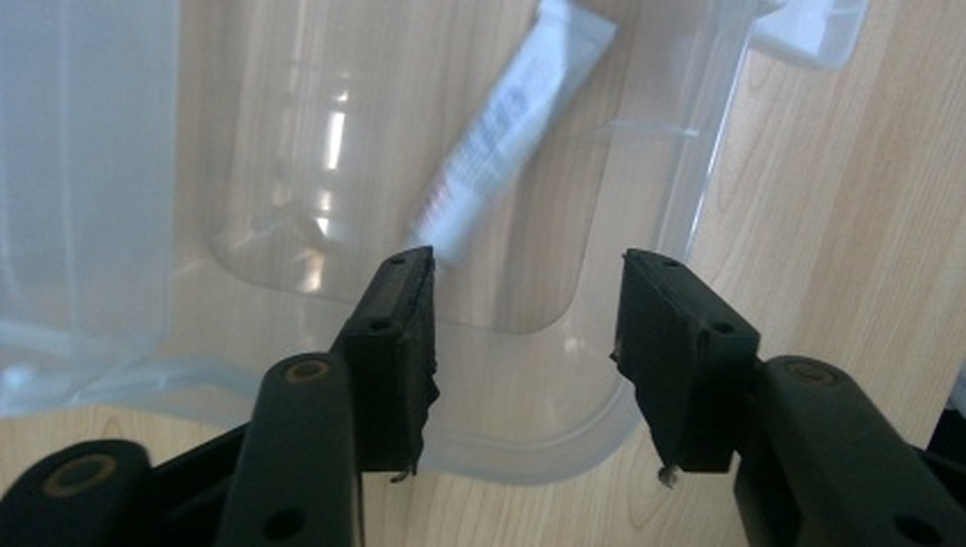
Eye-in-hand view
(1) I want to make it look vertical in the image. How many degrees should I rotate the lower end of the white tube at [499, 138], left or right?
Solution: Turn it 36 deg right
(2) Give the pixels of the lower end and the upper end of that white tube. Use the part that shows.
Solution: [415, 253] and [595, 8]
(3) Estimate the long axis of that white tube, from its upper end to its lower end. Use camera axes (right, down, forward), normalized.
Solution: [-0.60, 0.77, 0.22]
